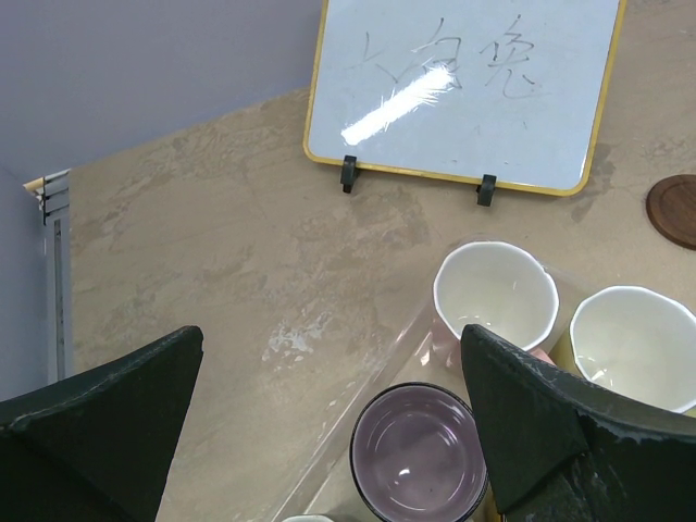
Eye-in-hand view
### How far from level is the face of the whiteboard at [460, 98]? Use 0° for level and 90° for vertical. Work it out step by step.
Normal (right, down, forward): (-0.24, 0.07, -0.97)
Up: (-0.13, -0.48, -0.87)
Result: 33°

